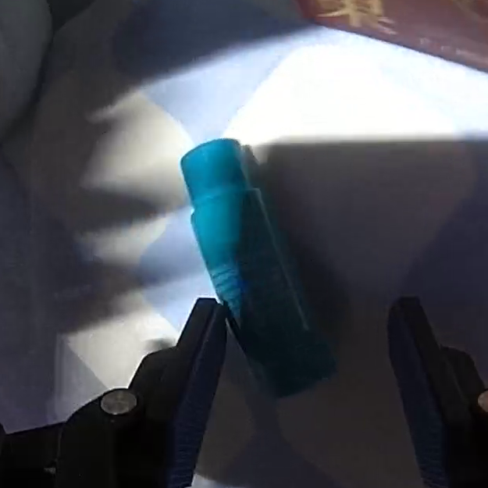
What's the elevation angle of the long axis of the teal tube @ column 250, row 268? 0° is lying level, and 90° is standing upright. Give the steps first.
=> Ends: lower column 300, row 391; upper column 204, row 143
Axis, upper to lower (right, down, forward): (0.35, 0.93, -0.10)
Up: (-0.34, -0.04, -0.94)
Result: 3 degrees
